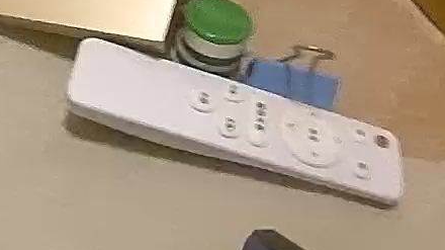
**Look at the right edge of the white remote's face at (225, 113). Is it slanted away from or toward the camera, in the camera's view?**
away from the camera

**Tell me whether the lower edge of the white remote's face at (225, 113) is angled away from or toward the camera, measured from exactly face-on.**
toward the camera

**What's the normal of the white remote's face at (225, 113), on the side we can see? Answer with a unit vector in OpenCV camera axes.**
x=0.34, y=-0.57, z=-0.74

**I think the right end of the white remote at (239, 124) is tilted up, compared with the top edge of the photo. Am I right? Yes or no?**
no

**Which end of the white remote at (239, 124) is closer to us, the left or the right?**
the left end

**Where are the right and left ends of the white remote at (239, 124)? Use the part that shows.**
(407, 176) and (69, 72)

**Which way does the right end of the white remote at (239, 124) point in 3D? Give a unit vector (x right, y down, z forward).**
x=0.94, y=0.29, z=0.20

